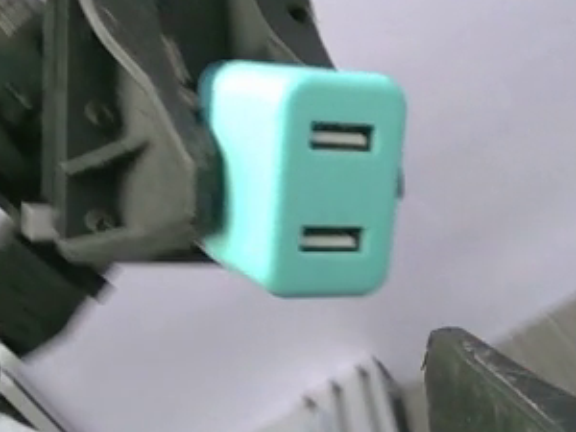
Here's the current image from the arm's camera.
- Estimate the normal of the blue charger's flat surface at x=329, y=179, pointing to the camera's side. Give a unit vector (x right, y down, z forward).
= [0.32, 0.14, -0.94]
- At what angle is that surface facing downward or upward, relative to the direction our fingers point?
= Up by 40°
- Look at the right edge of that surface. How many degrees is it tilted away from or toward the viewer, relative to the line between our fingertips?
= Away by 14°
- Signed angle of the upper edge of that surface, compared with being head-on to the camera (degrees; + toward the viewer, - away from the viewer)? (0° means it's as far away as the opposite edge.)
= 6
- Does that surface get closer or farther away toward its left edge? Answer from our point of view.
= Closer
